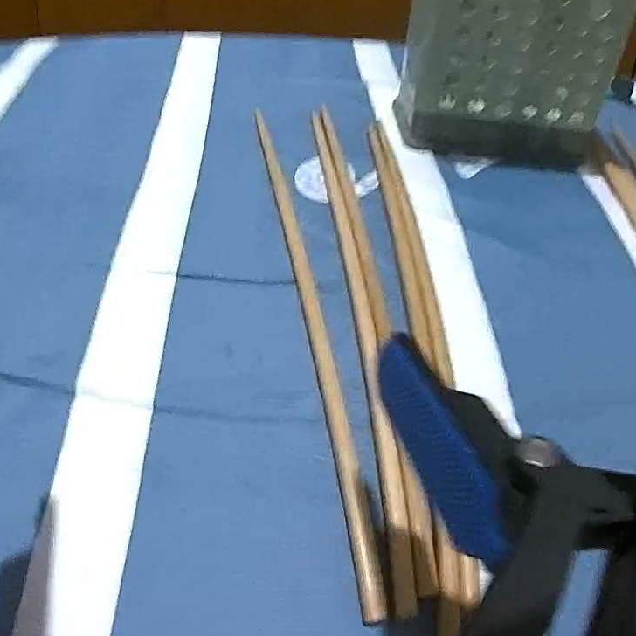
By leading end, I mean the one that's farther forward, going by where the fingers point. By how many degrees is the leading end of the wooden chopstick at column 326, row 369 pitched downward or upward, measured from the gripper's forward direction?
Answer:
24° up
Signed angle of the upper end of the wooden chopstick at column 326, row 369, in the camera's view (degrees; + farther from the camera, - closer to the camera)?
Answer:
39
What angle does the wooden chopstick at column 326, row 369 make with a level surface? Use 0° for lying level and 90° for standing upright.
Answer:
0°
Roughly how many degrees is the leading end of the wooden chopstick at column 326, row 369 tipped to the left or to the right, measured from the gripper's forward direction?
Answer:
2° left
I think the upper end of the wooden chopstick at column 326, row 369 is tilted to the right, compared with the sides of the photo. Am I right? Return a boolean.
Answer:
False
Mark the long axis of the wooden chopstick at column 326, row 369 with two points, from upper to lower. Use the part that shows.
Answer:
column 257, row 113 and column 375, row 623
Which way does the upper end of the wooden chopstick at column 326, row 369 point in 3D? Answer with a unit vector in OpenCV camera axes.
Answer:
(-0.21, -0.79, 0.58)
